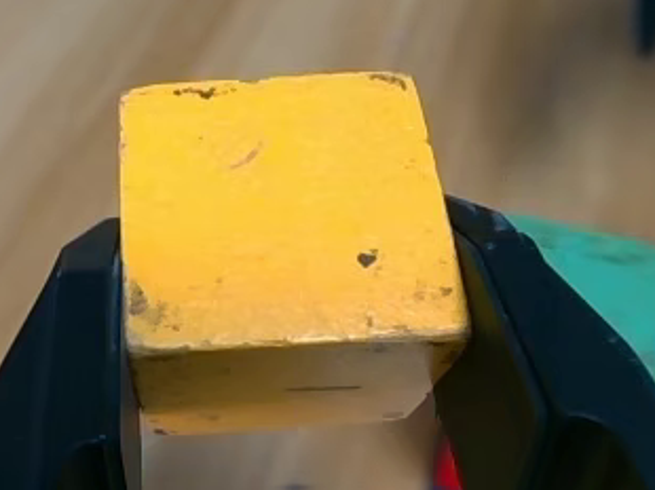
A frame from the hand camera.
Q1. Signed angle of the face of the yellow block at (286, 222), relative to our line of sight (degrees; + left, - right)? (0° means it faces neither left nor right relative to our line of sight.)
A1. -2

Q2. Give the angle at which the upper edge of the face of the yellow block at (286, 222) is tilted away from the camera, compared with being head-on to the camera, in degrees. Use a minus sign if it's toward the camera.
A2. 27

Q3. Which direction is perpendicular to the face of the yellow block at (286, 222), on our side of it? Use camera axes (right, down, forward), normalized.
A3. [0.08, -0.43, -0.90]

